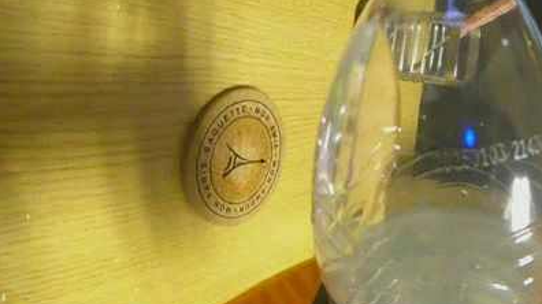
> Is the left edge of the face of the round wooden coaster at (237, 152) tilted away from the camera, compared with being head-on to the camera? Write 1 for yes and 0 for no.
0
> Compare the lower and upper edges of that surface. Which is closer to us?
the upper edge
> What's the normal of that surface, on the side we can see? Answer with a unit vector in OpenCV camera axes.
x=0.81, y=0.11, z=-0.58
